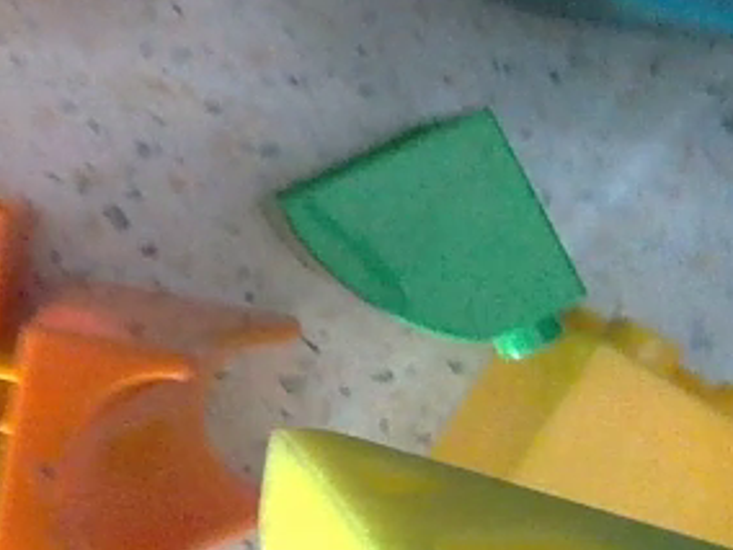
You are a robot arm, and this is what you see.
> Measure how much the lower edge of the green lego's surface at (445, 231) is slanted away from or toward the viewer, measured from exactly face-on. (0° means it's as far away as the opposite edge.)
2 degrees away
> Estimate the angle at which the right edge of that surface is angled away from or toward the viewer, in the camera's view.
14 degrees away
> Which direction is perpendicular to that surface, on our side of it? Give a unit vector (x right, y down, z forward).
[0.18, 0.08, -0.98]
